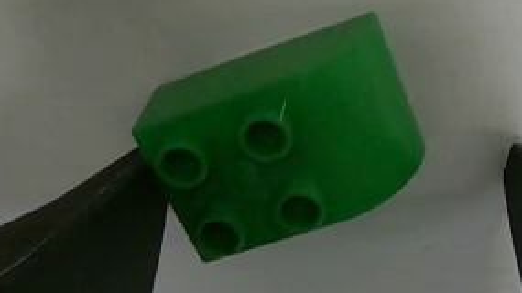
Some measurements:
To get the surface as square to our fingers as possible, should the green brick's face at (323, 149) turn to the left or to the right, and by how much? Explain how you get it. Normal (right, down, forward): (-0.15, 0.47, -0.87)
Fingers: (0.06, -0.83, 0.55)
Result: Turn it to the right by 3 degrees.
